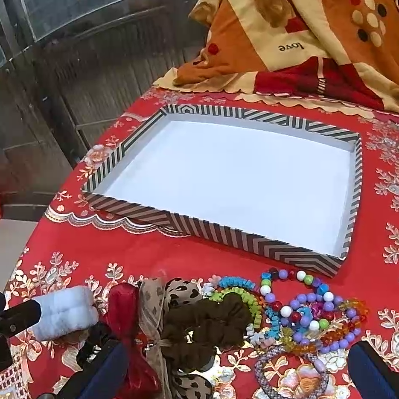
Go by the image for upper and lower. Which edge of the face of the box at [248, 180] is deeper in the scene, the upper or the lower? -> Upper.
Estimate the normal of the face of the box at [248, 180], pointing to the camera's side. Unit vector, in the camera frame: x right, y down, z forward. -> (-0.18, -0.68, -0.71)
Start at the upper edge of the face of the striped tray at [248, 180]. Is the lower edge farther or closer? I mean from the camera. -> Closer.
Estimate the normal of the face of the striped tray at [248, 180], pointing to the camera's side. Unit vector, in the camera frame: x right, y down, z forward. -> (-0.18, -0.68, -0.71)
